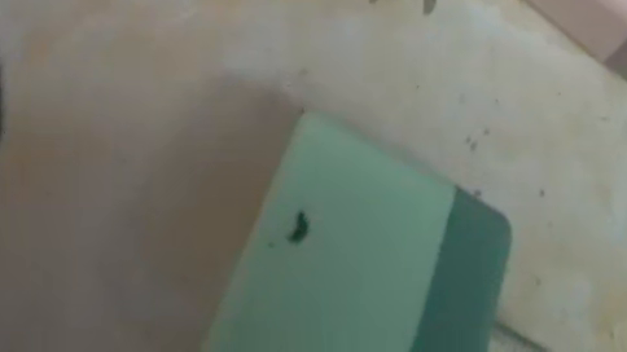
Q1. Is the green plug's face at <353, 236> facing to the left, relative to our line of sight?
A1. No.

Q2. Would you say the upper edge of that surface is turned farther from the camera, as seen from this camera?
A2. Yes.

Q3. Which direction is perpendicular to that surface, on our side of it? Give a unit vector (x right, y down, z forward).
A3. [0.10, -0.25, -0.96]

